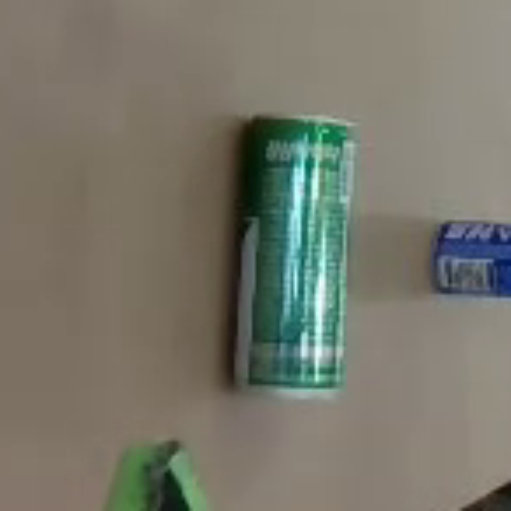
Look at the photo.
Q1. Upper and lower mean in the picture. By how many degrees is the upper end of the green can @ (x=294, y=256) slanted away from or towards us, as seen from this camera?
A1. 2 deg towards

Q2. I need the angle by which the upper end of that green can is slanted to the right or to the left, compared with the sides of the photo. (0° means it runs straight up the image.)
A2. 2 deg right

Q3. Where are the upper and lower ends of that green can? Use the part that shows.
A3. (x=299, y=118) and (x=290, y=394)

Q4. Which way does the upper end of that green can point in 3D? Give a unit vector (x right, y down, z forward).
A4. (0.04, -1.00, -0.03)

